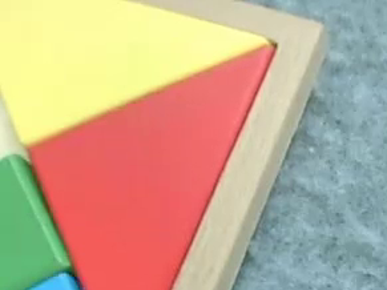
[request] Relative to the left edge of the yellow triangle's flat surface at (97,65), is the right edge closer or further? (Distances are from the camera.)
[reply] Closer.
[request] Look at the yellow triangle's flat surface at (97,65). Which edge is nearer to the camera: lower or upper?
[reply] The lower edge.
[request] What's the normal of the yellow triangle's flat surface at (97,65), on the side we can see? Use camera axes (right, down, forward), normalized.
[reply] [-0.30, -0.48, -0.82]
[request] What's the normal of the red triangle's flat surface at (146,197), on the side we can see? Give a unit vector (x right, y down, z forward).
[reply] [-0.29, -0.47, -0.83]
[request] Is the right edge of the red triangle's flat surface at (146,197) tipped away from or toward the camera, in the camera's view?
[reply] Toward the camera.
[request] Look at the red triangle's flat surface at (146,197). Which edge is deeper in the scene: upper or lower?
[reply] The upper edge.
